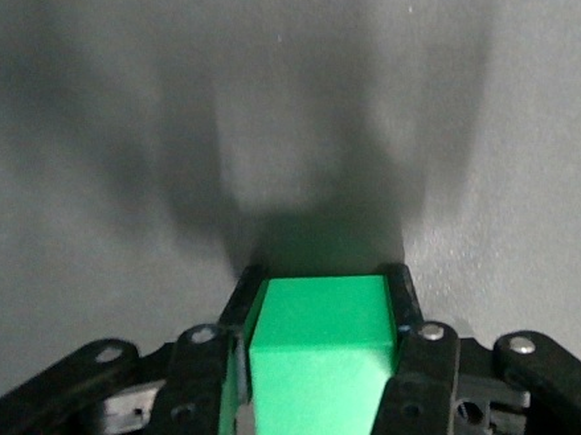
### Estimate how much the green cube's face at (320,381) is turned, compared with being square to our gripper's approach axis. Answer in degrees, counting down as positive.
3

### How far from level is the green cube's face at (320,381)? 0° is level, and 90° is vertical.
11 degrees

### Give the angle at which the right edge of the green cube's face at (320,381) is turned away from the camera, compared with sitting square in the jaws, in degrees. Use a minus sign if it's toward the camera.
1

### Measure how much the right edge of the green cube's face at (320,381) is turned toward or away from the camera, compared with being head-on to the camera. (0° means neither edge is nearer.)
toward by 3 degrees

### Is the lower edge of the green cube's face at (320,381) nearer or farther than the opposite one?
farther

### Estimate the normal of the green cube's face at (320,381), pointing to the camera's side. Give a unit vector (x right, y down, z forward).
x=-0.11, y=0.32, z=-0.94

